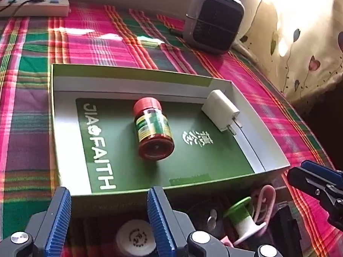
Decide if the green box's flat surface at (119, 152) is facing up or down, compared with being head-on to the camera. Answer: up
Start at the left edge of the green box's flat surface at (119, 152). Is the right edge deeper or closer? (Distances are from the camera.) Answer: deeper
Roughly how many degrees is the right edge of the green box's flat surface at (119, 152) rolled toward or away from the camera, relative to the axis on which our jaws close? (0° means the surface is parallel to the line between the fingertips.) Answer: away by 11°
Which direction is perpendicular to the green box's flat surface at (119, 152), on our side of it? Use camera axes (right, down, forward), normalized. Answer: (0.39, -0.68, -0.62)
